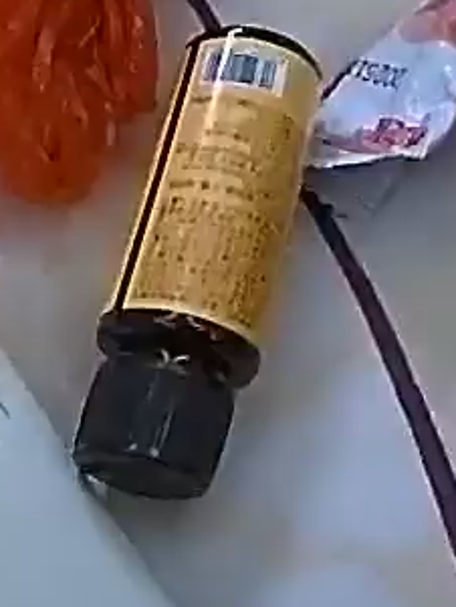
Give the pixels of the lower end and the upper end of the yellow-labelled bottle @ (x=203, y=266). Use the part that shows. (x=137, y=498) and (x=262, y=30)
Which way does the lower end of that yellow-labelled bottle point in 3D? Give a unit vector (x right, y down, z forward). (-0.22, 0.91, -0.35)
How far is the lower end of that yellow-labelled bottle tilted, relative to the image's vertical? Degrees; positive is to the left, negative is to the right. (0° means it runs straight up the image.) 15
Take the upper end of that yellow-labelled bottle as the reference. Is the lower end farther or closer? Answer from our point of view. closer
